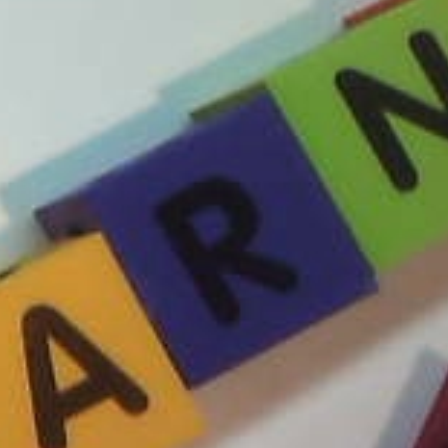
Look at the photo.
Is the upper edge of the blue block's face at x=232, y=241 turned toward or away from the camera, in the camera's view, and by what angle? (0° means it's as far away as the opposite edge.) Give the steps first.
Normal (right, down, forward): (0.33, -0.07, -0.94)
Result: 3 deg away.
